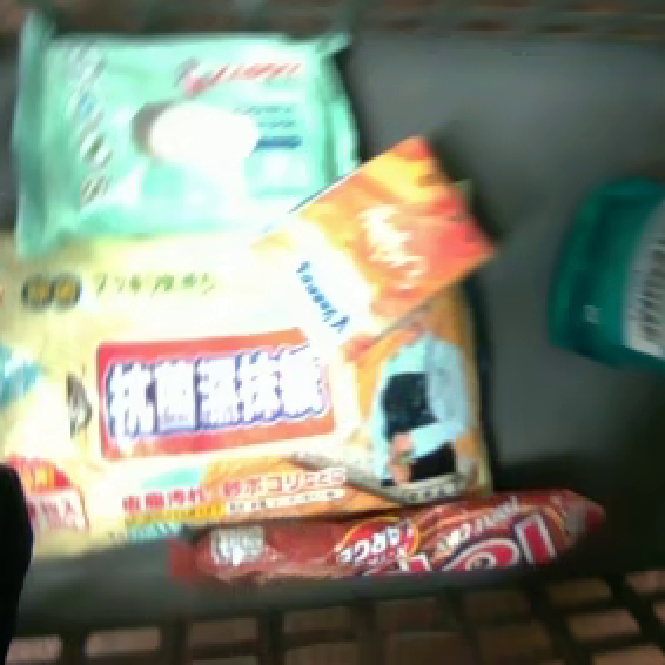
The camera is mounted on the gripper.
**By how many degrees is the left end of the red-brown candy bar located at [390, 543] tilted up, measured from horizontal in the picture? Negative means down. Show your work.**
Ends: left [172, 564]; right [604, 521]
Result: -6

